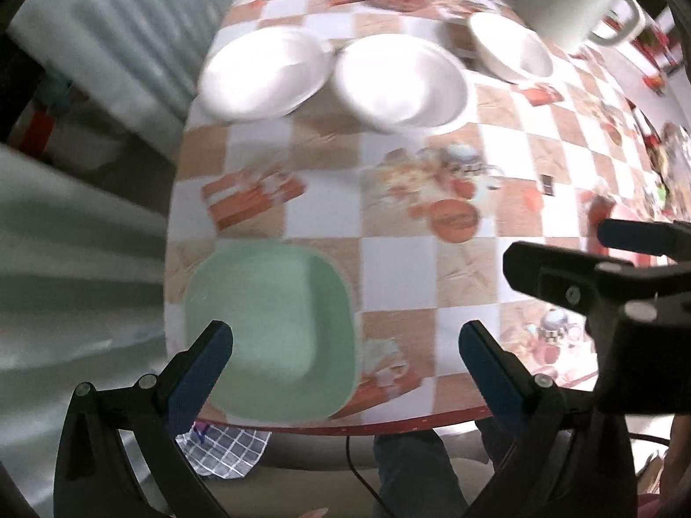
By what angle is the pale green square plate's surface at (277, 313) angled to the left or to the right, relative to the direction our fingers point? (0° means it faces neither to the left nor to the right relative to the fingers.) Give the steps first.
Normal (right, down, forward): (0.00, -0.16, -0.99)
Fingers: (-0.01, -0.32, 0.95)
Result: 1° to the left

